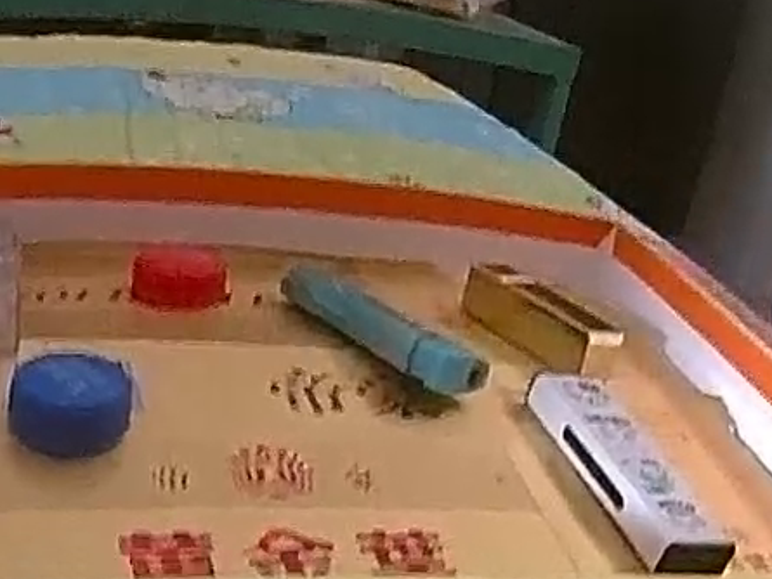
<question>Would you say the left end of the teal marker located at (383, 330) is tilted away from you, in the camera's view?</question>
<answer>yes</answer>
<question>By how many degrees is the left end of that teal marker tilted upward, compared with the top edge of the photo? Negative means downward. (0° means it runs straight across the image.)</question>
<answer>31</answer>
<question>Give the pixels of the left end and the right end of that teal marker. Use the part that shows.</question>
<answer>(285, 273) and (480, 391)</answer>
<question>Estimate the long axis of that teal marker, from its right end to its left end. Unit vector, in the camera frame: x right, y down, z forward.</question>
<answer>[-0.61, -0.34, 0.71]</answer>
